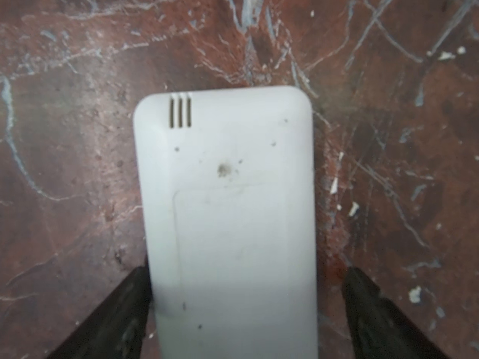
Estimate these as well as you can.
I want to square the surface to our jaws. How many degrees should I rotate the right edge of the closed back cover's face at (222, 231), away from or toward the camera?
Turn it 3° toward the camera.
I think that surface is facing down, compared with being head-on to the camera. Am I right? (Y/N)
Y
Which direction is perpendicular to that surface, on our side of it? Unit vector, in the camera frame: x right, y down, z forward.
(0.04, 0.29, -0.96)
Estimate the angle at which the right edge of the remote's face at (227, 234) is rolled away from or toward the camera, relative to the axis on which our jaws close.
2° away.
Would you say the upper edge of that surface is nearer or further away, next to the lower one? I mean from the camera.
Nearer.
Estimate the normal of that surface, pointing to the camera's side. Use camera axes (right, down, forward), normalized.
(0.03, 0.29, -0.96)
